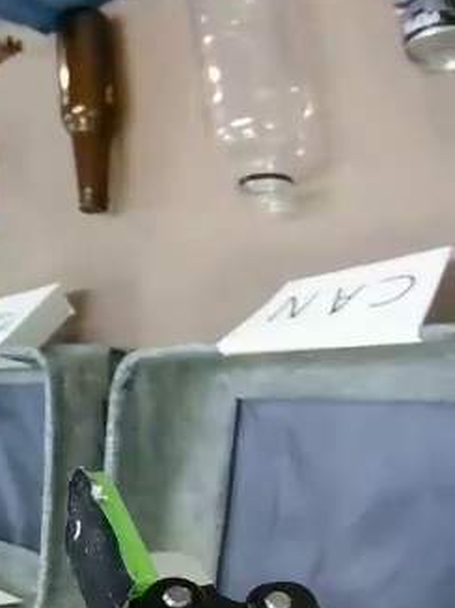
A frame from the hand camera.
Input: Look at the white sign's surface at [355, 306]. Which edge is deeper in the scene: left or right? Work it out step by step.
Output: Normal (right, down, forward): x=-0.36, y=-0.89, z=-0.28
Result: left
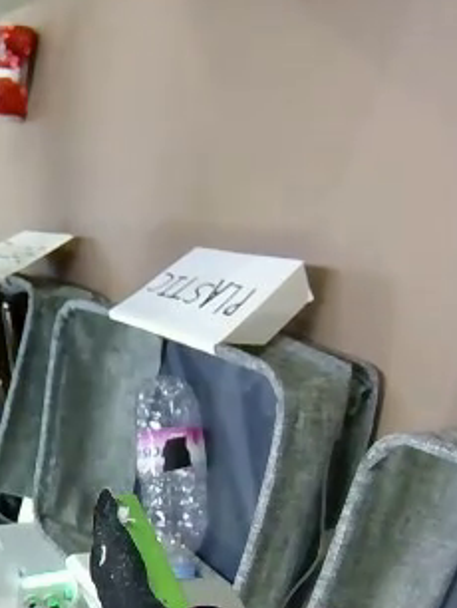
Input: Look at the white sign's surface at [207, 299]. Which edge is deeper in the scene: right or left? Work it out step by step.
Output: Normal (right, down, forward): x=-0.33, y=-0.82, z=-0.47
Result: left
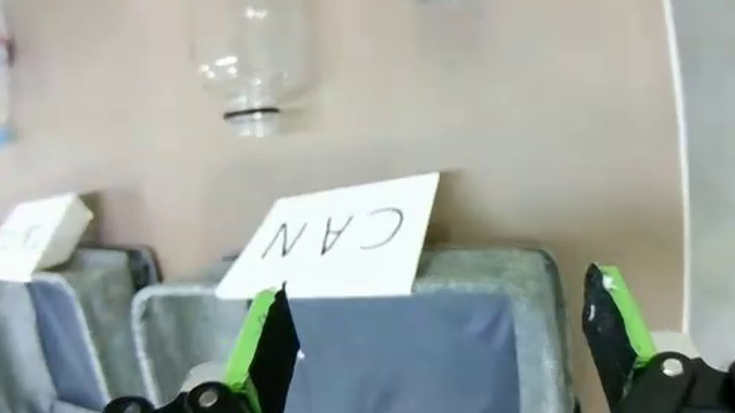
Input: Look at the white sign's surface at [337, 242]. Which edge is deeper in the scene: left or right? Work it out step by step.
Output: Normal (right, down, forward): x=-0.35, y=-0.81, z=-0.48
Result: left
